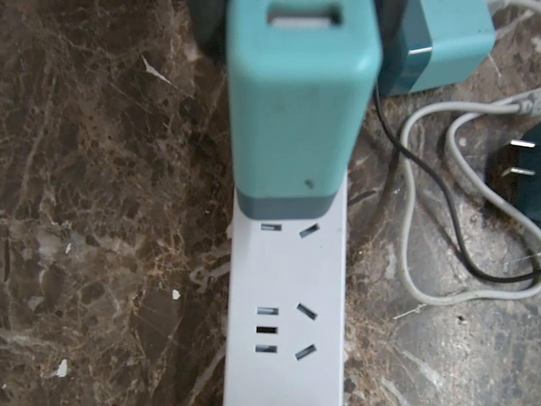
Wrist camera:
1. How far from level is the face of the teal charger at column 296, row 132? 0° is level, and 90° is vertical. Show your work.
Normal (right, down, forward): (0.01, 0.83, -0.56)
Up: (0.06, -0.36, -0.93)
Result: 76 degrees
